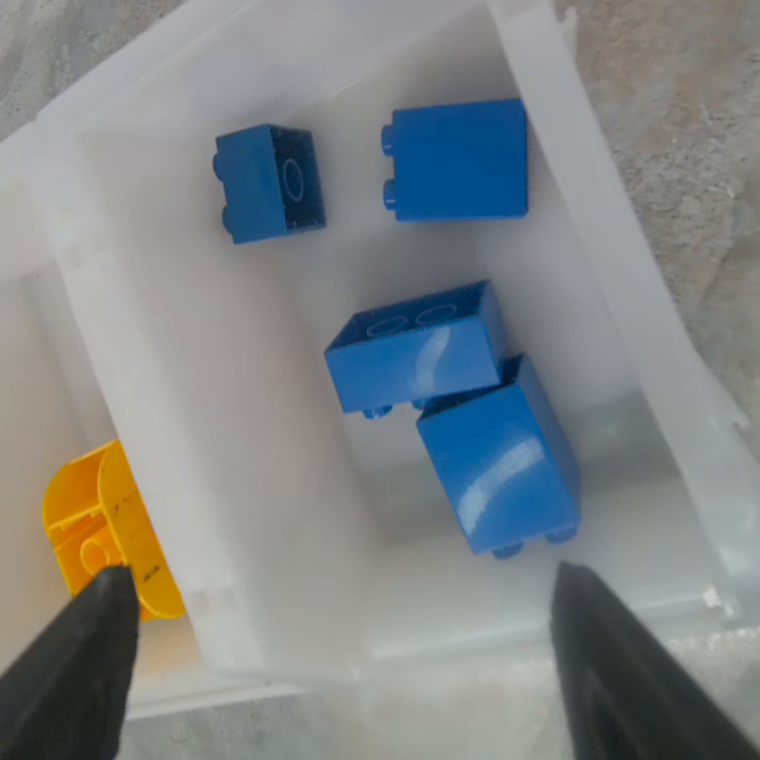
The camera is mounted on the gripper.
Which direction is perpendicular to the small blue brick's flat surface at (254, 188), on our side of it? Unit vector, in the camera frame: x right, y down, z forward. (-0.28, 0.28, -0.92)
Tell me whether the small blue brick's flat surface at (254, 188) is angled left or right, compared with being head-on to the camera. Left.
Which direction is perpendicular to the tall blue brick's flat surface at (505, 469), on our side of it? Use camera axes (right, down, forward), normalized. (-0.31, 0.28, -0.91)
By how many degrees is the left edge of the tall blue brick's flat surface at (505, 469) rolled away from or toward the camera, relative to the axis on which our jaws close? 22 degrees away.
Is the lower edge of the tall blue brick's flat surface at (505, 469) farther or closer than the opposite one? Farther.
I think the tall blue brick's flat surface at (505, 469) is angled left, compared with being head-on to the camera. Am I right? Yes.
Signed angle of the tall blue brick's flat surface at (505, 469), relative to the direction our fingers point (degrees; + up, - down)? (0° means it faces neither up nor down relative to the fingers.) 20
